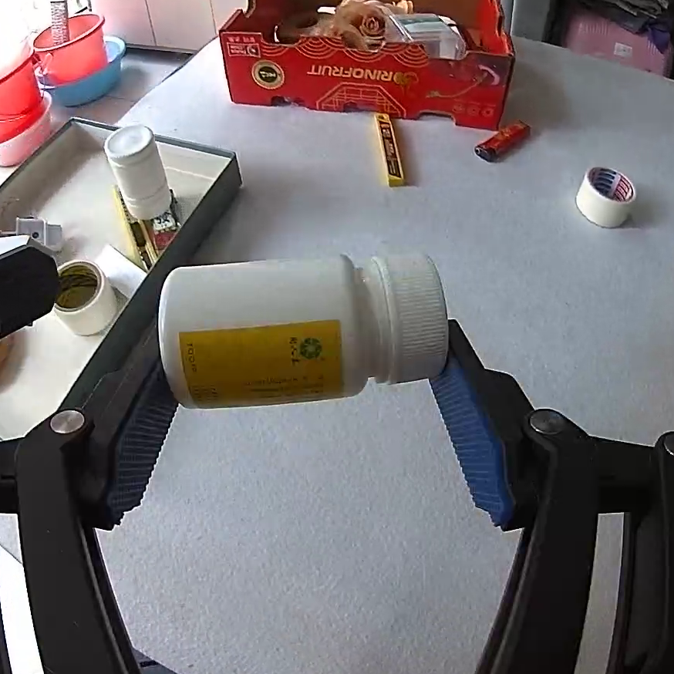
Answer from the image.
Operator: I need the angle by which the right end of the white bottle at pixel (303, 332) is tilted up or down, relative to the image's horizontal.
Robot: 6° up
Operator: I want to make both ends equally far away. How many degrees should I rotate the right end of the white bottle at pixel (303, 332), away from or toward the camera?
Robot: turn it 4° toward the camera
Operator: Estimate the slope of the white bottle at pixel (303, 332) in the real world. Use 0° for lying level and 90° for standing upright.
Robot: 4°
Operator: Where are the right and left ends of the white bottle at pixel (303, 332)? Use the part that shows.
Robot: (446, 314) and (159, 342)
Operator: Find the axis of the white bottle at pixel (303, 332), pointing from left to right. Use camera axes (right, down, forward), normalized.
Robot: (0.98, -0.11, 0.13)
